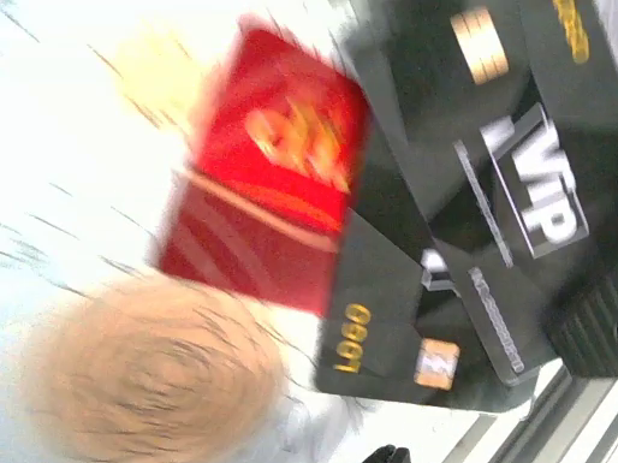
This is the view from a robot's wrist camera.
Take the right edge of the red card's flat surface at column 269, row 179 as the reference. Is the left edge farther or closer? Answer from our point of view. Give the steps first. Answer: Normal (right, down, forward): (0.32, -0.03, -0.95)
Result: closer
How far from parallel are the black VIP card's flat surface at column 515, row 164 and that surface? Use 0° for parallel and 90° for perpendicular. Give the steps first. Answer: Normal (right, down, forward): (-0.32, 0.14, -0.94)
Other normal: (0.32, -0.03, -0.95)
Result: 39°
